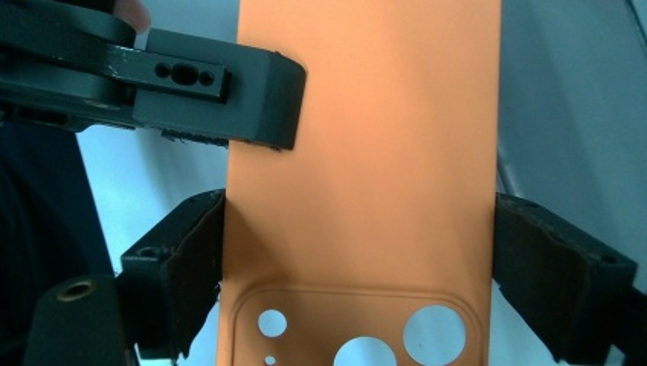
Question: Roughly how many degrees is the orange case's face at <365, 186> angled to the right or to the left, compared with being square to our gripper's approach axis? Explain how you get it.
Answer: Normal (right, down, forward): [0.00, 0.01, -1.00]
Fingers: [-0.01, -0.29, 0.96]
Result: 0 degrees

